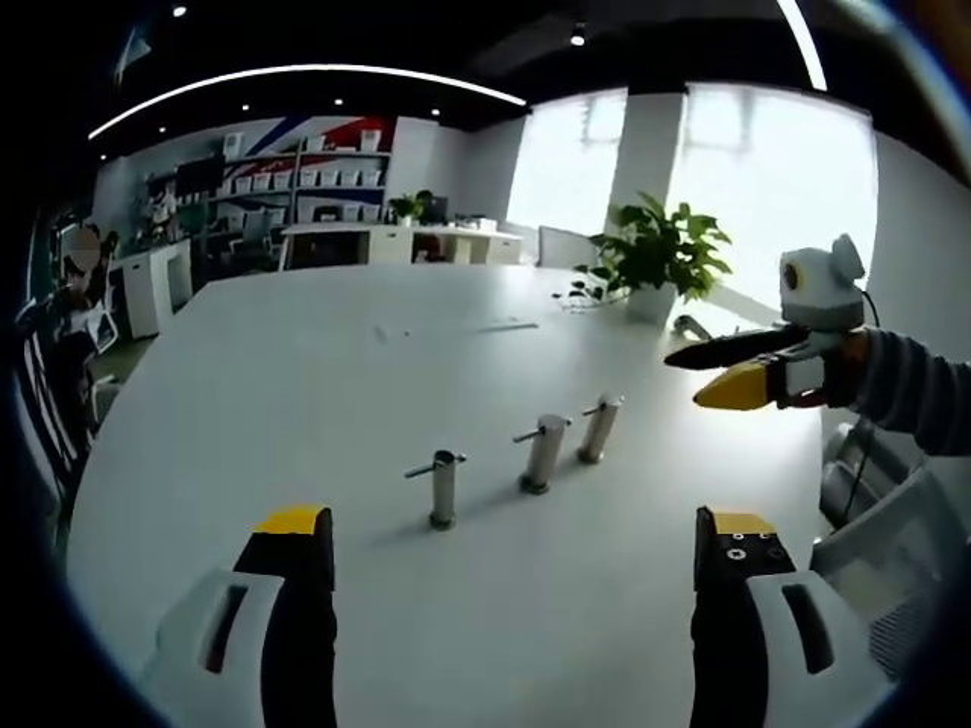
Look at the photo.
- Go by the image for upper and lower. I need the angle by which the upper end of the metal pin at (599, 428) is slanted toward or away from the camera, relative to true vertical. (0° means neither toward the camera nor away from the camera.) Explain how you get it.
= Ends: upper (612, 394); lower (586, 462)
Axis, lower to upper (right, down, forward): x=0.13, y=-0.89, z=-0.44
Up: x=0.13, y=-0.89, z=-0.44
Result: 0°.
